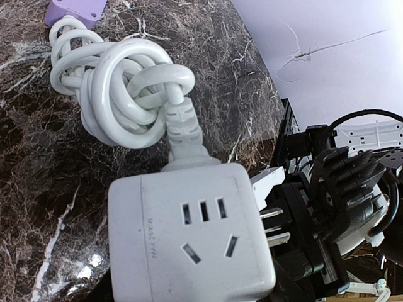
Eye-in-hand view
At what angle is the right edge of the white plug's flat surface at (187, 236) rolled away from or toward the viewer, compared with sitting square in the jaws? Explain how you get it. Normal (right, down, forward): x=0.04, y=-0.57, z=-0.82
Line between the fingertips: x=1.00, y=-0.02, z=0.01
Result: 3° away.
